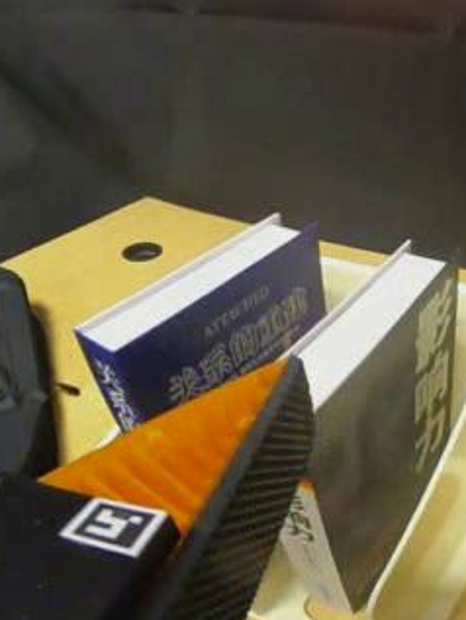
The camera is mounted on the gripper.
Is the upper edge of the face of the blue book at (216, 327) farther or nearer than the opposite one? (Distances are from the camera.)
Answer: nearer
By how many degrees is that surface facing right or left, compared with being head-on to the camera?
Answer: 50° right
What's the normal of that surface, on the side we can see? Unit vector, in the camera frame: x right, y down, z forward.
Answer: (0.75, 0.29, -0.60)
